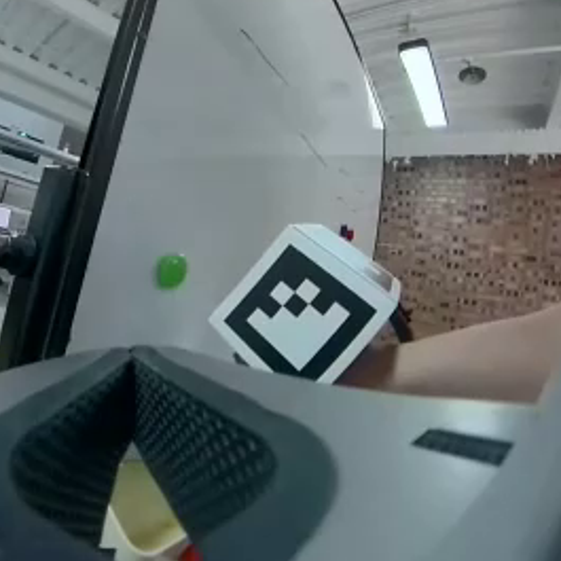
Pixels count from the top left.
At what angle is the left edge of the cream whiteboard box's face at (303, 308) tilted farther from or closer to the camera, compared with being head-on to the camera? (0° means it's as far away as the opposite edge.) 4 degrees farther.
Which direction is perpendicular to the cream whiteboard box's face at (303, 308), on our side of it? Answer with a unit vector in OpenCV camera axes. [-0.13, -0.11, -0.98]
